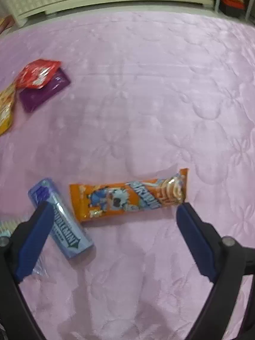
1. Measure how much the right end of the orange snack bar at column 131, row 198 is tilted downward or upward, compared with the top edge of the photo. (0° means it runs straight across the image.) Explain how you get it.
Ends: right column 191, row 187; left column 70, row 205
Result: 9° up
